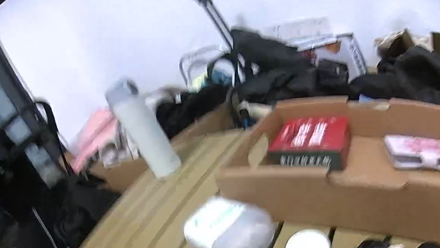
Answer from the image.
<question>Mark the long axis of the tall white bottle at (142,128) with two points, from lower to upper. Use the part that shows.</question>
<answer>(170,174) and (113,82)</answer>
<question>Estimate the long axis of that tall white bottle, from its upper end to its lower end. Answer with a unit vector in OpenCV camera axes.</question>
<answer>(0.38, 0.88, 0.28)</answer>
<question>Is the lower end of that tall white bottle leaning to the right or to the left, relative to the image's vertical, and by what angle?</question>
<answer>32 degrees right</answer>
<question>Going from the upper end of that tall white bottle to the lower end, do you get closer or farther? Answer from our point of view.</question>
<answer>Farther</answer>
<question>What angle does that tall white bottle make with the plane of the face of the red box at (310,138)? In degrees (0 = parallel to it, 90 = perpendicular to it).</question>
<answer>87 degrees</answer>
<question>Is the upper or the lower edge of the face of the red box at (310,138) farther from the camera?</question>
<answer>Upper</answer>
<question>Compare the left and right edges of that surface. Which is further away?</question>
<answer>Left</answer>
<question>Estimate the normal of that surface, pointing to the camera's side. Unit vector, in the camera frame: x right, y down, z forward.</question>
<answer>(-0.42, -0.86, -0.30)</answer>
